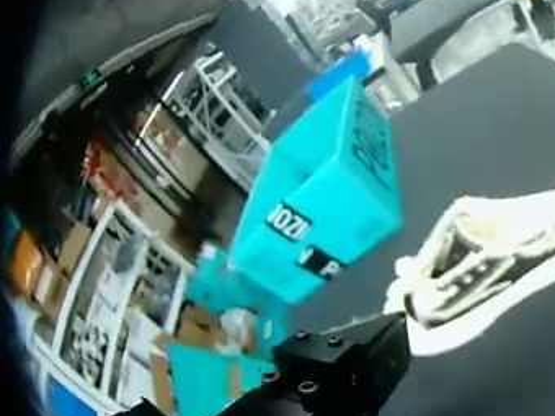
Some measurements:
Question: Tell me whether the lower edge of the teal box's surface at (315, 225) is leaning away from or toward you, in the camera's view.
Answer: away

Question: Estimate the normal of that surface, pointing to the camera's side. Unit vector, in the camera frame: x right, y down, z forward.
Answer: (-0.17, 0.59, -0.78)

